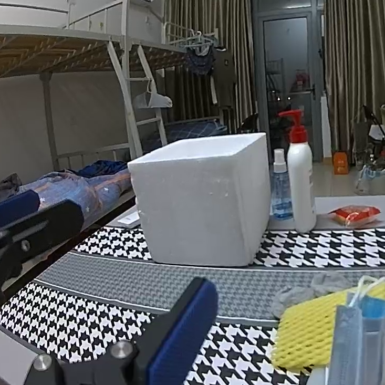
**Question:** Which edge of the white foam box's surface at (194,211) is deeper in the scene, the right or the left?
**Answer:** Left

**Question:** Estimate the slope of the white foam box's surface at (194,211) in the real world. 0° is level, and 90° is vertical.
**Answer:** 90 deg

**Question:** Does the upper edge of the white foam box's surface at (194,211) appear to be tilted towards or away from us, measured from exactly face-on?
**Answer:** Towards

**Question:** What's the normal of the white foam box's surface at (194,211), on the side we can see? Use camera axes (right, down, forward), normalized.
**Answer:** (-0.42, 0.33, -0.84)

